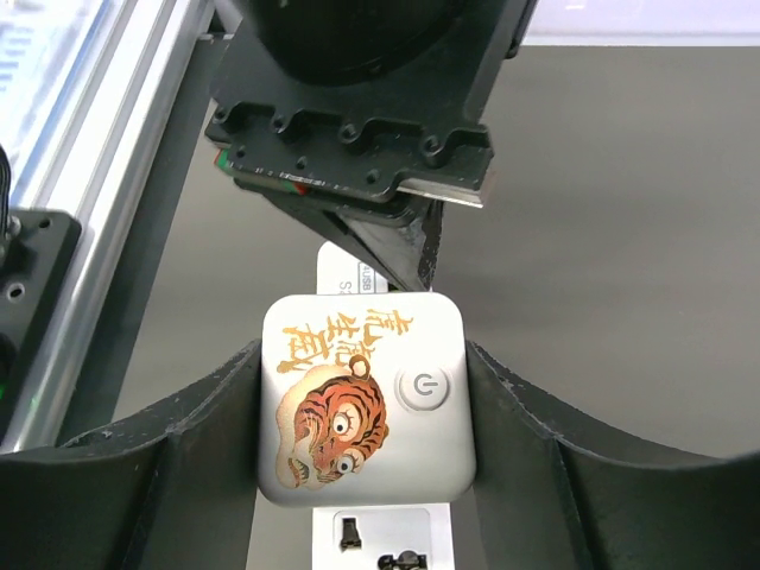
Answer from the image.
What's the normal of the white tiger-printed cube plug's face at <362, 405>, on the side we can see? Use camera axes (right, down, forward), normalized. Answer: x=0.06, y=-0.37, z=-0.93
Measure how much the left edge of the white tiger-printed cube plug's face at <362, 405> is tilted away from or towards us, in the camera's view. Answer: Towards us by 1°
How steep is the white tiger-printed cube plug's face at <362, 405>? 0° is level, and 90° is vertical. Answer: 8°
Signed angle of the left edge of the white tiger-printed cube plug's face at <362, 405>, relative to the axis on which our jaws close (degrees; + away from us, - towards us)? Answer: -2
